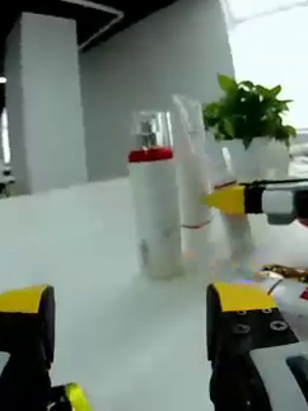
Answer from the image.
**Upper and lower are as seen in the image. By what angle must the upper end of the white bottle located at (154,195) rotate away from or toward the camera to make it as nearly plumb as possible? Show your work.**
Ends: upper (148,111); lower (159,278)
Axis, lower to upper (right, down, forward): x=-0.06, y=-0.99, z=-0.16
Up: x=-0.08, y=-0.98, z=-0.20
Result: turn it 3° toward the camera

